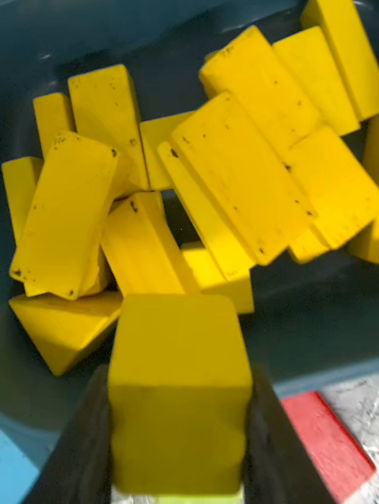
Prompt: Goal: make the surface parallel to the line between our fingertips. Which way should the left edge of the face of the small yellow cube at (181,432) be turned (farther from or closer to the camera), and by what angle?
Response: 0°

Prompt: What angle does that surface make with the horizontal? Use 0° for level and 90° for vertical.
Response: 11°

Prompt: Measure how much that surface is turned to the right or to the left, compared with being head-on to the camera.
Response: to the right by 2°

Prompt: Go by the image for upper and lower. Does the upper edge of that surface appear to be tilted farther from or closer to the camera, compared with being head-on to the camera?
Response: closer to the camera

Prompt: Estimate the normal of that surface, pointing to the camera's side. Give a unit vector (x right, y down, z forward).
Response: (0.05, 0.32, -0.95)

